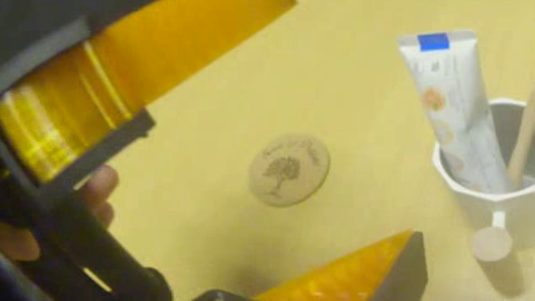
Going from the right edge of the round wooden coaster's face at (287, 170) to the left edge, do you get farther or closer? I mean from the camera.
farther

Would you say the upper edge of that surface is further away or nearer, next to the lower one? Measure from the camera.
further away

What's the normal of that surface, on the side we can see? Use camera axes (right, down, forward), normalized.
[-0.47, -0.59, -0.66]

